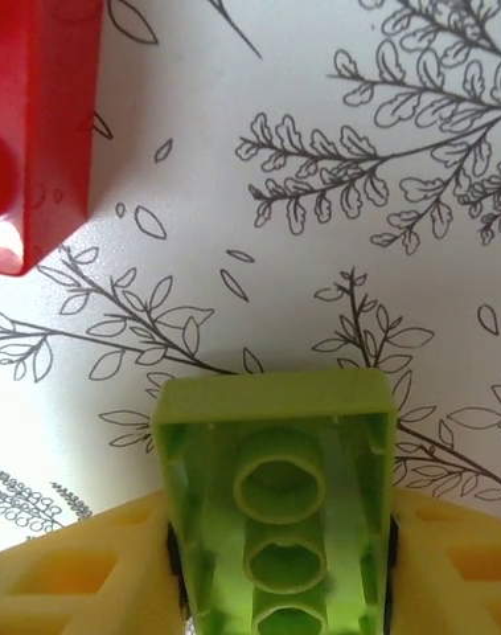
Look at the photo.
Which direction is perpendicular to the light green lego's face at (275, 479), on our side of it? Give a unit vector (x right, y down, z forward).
[-0.06, 0.40, -0.91]
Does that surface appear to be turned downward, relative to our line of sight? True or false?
true
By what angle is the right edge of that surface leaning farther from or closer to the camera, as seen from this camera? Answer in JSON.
{"direction": "closer", "degrees": 1}
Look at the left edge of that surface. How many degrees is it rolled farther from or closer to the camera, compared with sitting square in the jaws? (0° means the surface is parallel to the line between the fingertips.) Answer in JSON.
{"direction": "farther", "degrees": 1}
